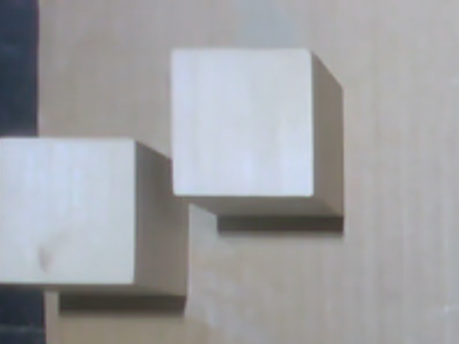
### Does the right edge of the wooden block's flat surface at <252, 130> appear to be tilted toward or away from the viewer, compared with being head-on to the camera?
toward

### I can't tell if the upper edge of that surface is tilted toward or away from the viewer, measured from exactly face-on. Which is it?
away

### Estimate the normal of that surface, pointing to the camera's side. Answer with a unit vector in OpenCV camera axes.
[-0.30, -0.18, -0.94]

